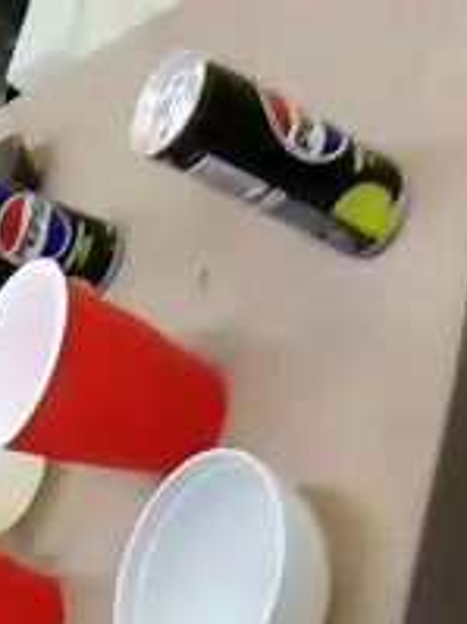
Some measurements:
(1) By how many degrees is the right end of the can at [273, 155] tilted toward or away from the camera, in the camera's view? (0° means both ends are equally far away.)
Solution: 29° away from the camera
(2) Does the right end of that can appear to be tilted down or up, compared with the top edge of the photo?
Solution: down
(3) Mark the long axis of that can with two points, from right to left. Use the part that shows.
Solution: [400, 226] and [144, 89]
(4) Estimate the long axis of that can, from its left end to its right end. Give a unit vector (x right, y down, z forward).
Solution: x=0.79, y=0.36, z=0.50
